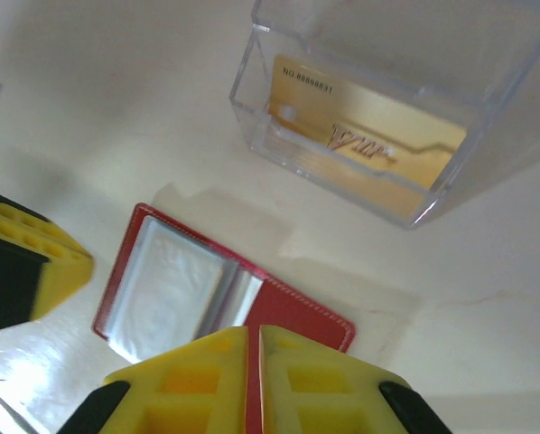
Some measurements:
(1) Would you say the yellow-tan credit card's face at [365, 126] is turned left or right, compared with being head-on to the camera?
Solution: left
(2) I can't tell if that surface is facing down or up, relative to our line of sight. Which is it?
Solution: down
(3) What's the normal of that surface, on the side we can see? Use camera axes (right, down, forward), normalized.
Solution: x=-0.56, y=0.65, z=-0.51
